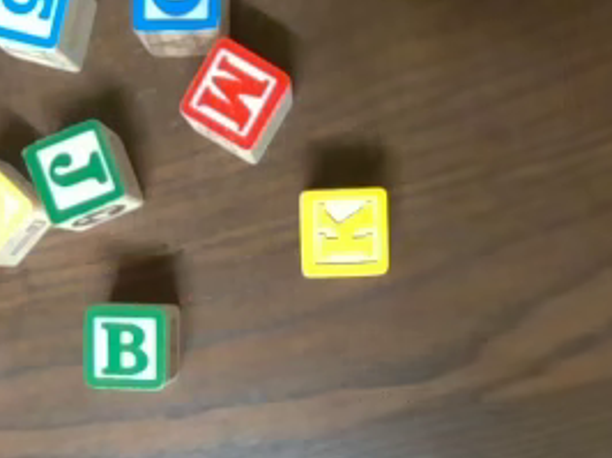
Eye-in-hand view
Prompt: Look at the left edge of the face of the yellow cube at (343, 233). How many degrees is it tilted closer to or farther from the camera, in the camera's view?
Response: 0 degrees

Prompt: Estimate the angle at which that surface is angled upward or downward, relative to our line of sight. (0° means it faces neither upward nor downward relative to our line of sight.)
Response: 2 degrees up

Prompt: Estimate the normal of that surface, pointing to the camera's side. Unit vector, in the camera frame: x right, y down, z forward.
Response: [-0.05, -0.05, -1.00]

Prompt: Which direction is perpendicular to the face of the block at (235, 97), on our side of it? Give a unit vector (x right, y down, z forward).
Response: [-0.03, -0.07, -1.00]

